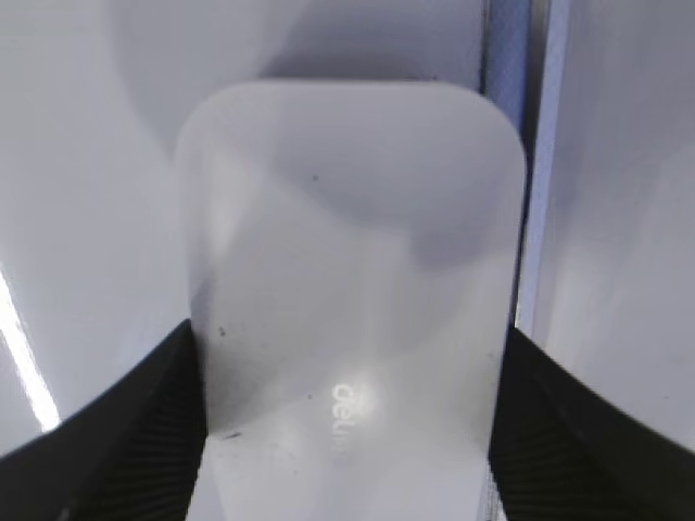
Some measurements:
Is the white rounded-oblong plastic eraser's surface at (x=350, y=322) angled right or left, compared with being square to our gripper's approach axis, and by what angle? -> 2° left
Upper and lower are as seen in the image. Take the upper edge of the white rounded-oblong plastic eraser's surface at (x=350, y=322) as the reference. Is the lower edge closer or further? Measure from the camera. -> Further
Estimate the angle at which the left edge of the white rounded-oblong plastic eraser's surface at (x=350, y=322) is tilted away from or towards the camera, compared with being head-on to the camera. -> 1° away
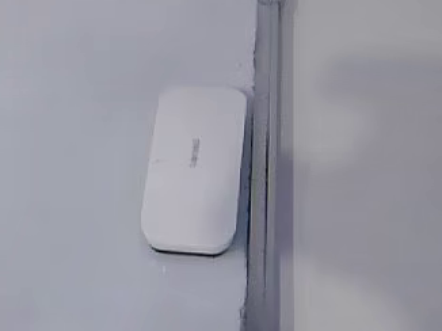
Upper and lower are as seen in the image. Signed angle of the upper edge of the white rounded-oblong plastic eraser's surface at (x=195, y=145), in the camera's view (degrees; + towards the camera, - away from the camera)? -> -38
